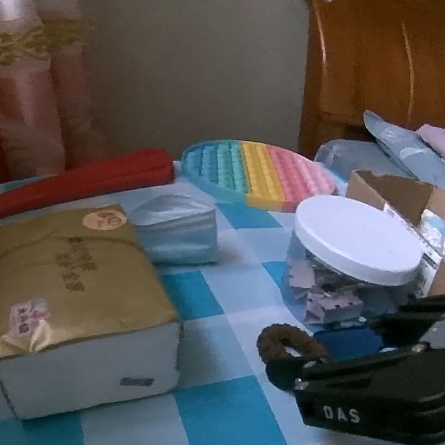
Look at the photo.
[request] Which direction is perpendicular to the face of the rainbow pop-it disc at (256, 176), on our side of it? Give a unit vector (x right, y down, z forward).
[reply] (0.13, -0.86, -0.49)
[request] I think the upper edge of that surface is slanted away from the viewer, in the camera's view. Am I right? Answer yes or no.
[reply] yes
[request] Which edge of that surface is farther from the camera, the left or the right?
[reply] right
